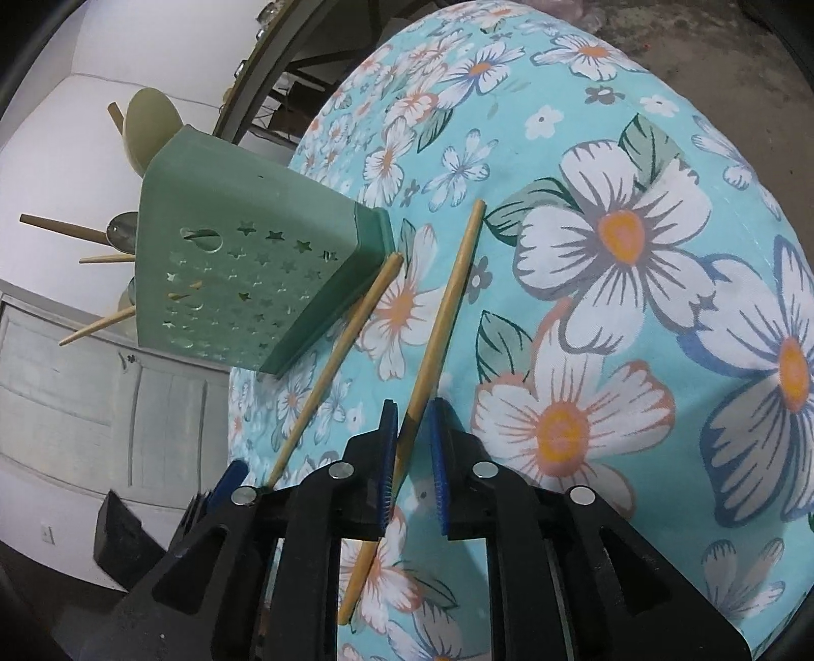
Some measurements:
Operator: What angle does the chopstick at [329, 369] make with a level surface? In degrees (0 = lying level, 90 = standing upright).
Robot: 3 degrees
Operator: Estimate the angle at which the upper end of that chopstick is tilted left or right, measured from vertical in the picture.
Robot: 29 degrees right
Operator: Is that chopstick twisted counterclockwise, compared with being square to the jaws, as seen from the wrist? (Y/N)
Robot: N
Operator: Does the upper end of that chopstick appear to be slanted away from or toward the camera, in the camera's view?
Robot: toward the camera
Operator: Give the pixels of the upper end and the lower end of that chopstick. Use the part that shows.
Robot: [398, 253] and [268, 488]
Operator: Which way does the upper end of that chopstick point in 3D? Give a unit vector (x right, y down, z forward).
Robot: x=0.53, y=-0.80, z=-0.30
